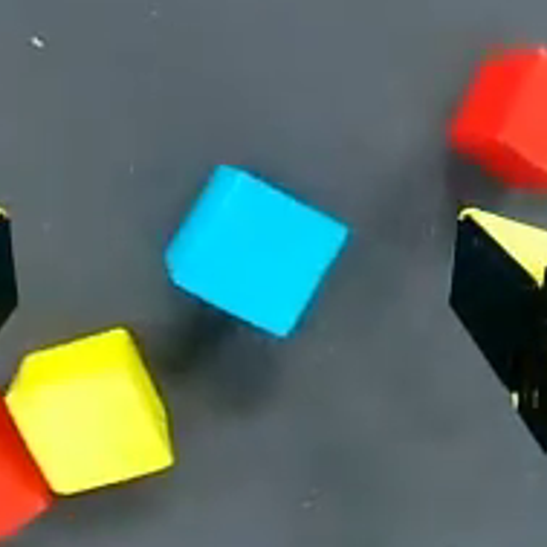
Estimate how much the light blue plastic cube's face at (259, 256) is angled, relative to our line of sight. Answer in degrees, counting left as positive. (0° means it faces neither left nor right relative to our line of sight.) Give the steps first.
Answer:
Normal (right, down, forward): [0.17, 0.19, -0.97]
Result: -9
